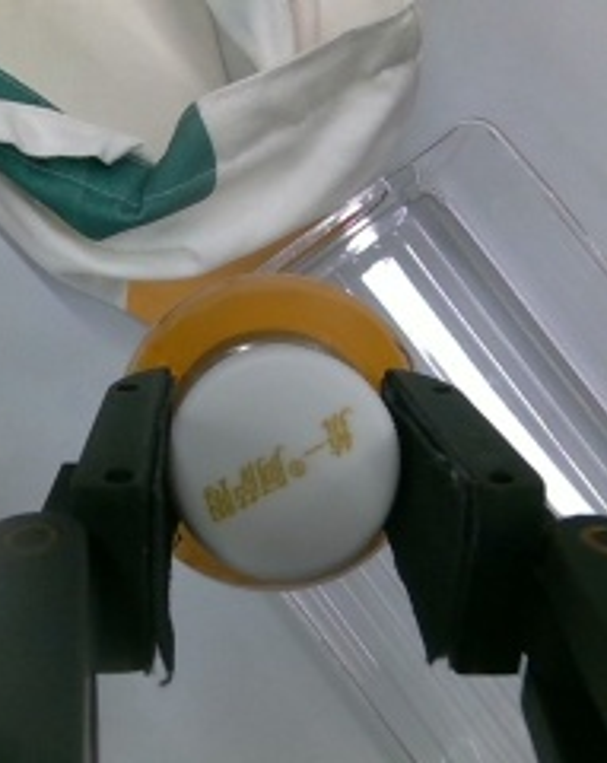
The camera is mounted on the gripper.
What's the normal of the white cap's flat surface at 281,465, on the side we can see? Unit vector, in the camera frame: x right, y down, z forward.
(0.13, -0.02, -0.99)
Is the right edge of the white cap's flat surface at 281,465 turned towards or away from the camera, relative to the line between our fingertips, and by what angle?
0 degrees.
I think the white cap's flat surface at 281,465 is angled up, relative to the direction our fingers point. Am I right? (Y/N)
Y
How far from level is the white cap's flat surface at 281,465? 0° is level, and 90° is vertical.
7 degrees.
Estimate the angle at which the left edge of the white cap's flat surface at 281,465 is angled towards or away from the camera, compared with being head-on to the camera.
Towards by 6 degrees.
